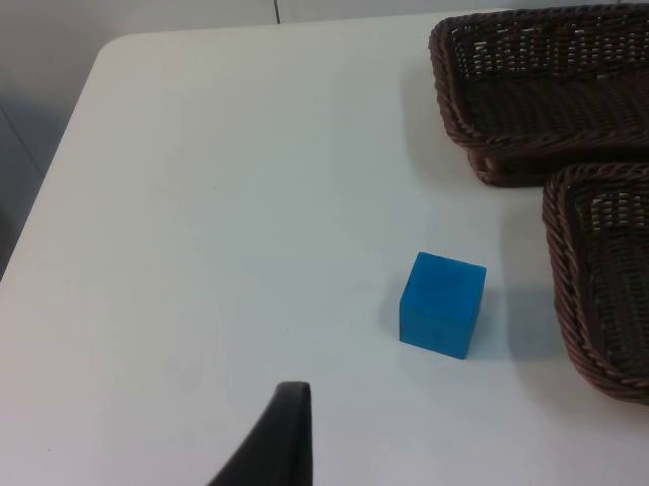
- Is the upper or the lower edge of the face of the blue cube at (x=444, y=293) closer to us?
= the lower edge
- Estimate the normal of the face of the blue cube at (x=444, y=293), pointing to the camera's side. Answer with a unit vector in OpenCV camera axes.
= (-0.10, -0.63, -0.77)
